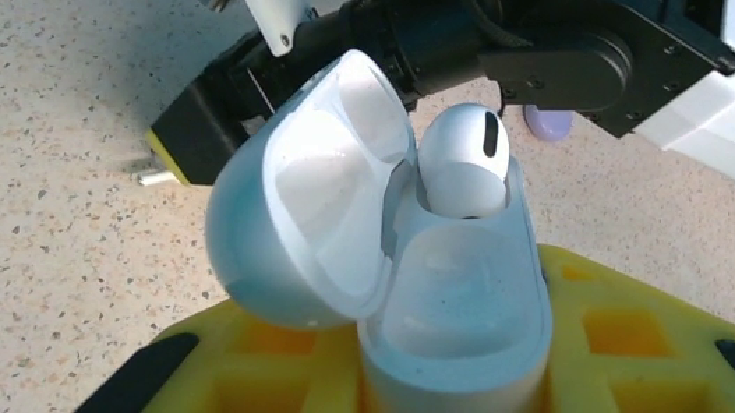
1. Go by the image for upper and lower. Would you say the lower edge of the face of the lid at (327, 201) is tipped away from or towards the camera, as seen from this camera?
Towards
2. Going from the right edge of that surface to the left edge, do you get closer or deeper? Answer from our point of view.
Closer
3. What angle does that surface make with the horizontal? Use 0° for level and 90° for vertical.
33°
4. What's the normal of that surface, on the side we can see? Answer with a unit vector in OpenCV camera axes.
(0.80, -0.39, -0.47)
